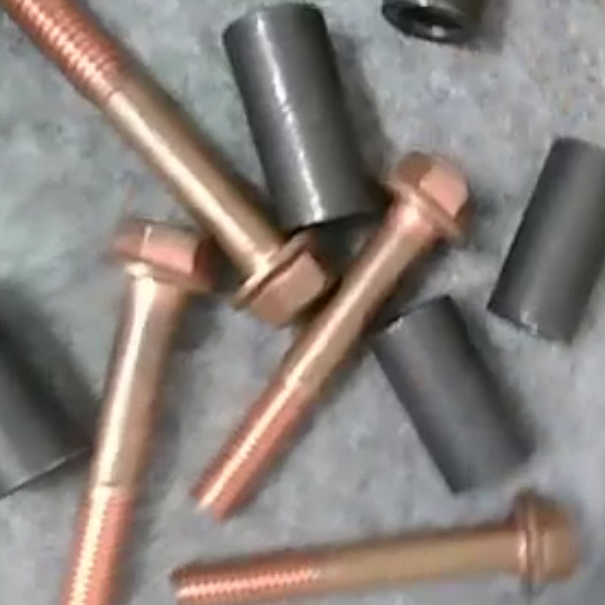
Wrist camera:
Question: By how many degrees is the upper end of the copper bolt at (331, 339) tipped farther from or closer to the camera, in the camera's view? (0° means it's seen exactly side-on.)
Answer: Closer by 5°

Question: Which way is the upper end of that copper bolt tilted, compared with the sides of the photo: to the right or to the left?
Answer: Right

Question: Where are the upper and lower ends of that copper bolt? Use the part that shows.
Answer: (454, 166) and (208, 510)

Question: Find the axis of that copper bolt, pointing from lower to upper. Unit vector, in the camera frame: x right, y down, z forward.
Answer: [0.58, -0.81, -0.07]

